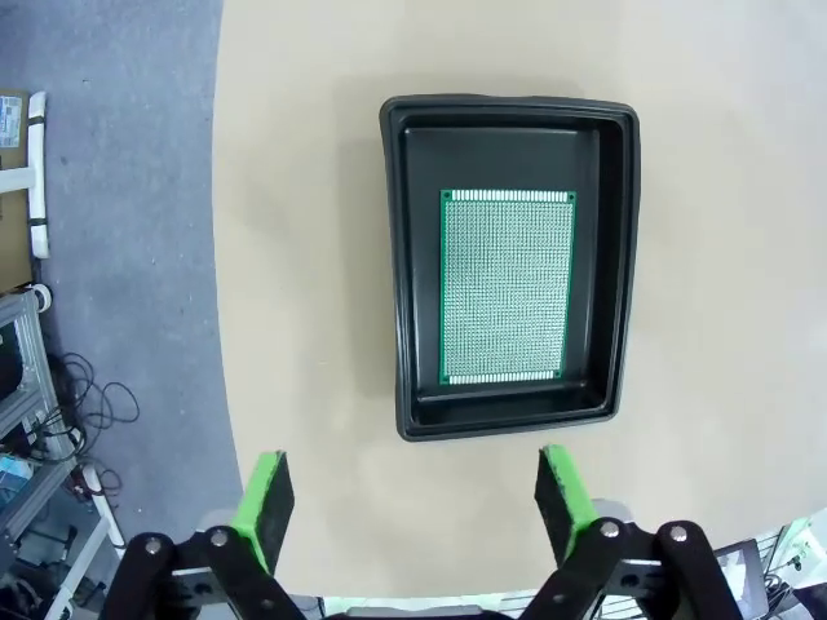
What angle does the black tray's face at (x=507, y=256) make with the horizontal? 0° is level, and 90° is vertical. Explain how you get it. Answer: Normal (right, down, forward): [0.07, 0.32, -0.94]
Up: [0.06, 0.31, -0.95]
Result: 0 degrees
